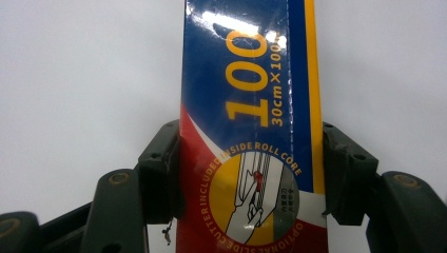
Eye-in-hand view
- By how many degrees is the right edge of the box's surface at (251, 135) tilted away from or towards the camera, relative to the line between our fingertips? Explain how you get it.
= Normal (right, down, forward): x=-0.01, y=-0.17, z=-0.99
Line between the fingertips: x=1.00, y=0.01, z=0.01
Result: Towards by 1°
